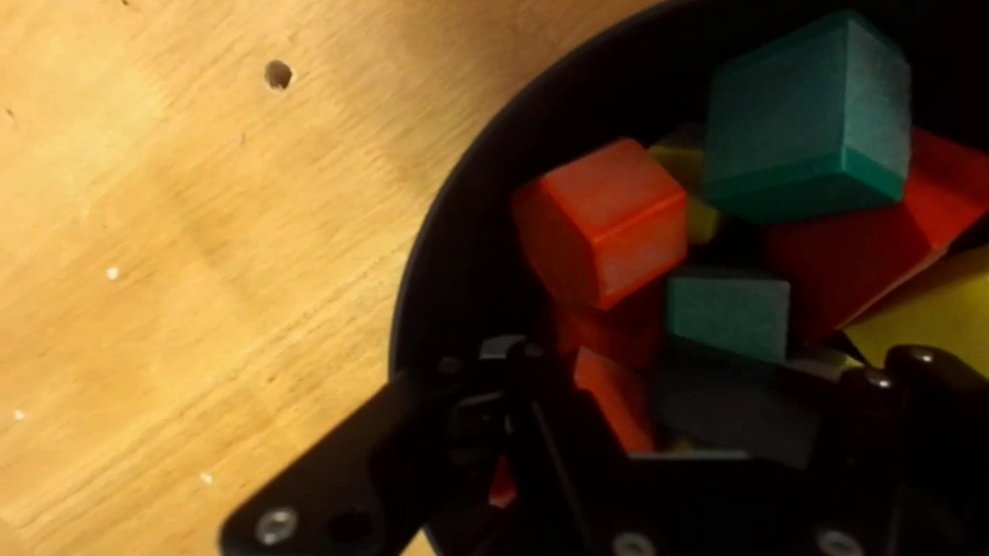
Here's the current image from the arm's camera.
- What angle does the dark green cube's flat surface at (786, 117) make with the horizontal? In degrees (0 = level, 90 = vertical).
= 46 degrees
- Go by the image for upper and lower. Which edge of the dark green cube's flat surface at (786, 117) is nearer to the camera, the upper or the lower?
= Lower
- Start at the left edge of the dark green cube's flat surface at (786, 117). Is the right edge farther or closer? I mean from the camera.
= Closer
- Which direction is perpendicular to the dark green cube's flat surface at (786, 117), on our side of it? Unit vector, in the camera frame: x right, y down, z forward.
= [-0.80, -0.14, -0.59]
